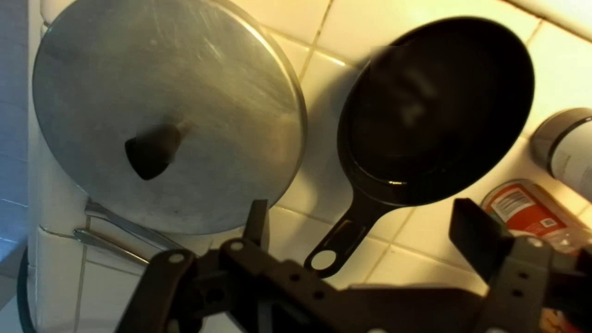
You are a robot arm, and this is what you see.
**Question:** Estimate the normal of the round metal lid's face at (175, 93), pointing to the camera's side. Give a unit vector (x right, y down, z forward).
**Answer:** x=-0.01, y=0.48, z=-0.88

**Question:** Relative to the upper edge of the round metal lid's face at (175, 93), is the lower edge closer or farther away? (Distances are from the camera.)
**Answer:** farther away

